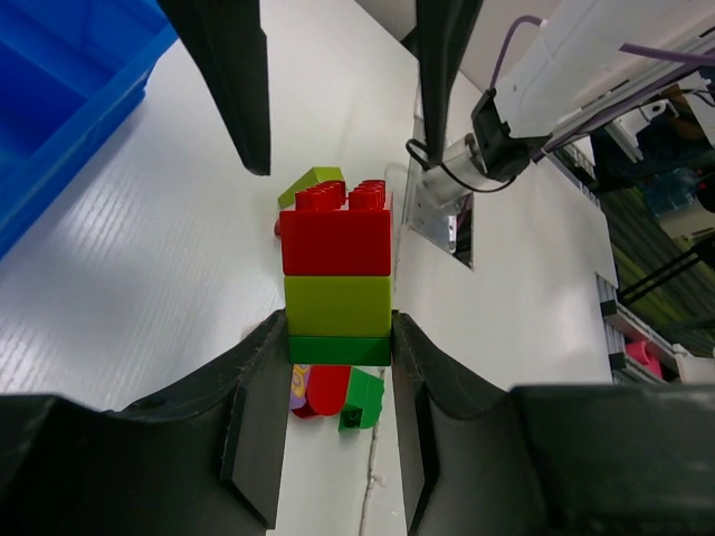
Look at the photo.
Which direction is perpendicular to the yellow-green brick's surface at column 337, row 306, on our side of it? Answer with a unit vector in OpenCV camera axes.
x=-0.10, y=0.27, z=-0.96
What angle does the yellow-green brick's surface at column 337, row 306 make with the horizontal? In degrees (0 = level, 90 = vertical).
58°
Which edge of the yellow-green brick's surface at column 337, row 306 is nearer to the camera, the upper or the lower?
the upper edge
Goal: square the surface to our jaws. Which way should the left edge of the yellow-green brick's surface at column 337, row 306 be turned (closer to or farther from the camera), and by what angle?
turn it closer to the camera by 5°
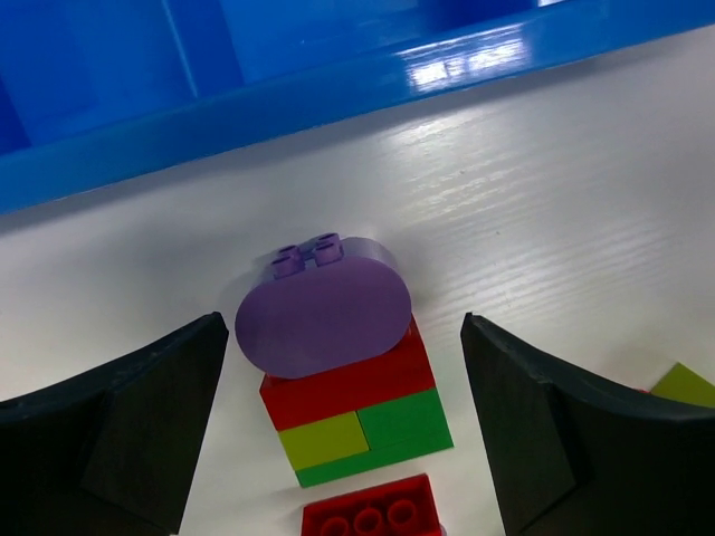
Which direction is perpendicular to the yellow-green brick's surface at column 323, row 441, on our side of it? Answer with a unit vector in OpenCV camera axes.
x=0.02, y=0.28, z=-0.96
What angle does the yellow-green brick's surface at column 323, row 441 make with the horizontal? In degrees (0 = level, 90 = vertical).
0°
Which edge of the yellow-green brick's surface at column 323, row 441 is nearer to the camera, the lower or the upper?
the upper edge
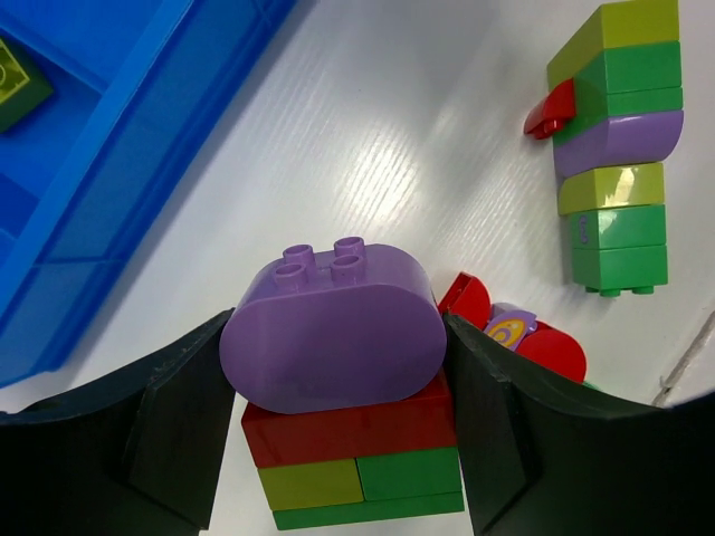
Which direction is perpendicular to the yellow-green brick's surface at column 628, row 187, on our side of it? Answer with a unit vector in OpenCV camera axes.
x=-0.09, y=0.08, z=-0.99
